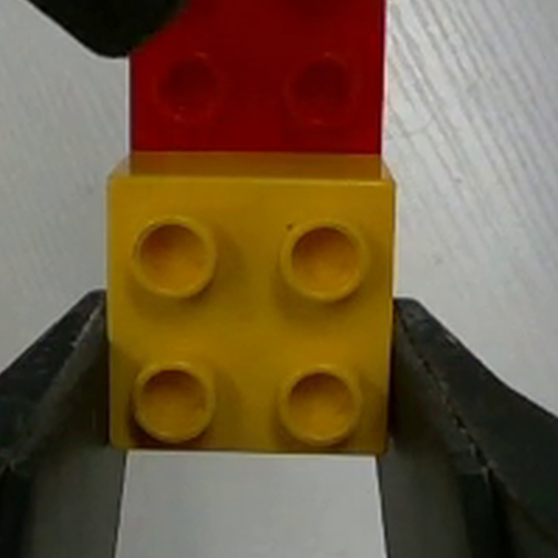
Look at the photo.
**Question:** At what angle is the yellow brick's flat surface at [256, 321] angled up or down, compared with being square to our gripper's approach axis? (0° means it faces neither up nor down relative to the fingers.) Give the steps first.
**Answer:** Normal (right, down, forward): x=0.02, y=0.21, z=-0.98
Fingers: x=-0.01, y=-0.82, z=0.58
Result: up by 43°

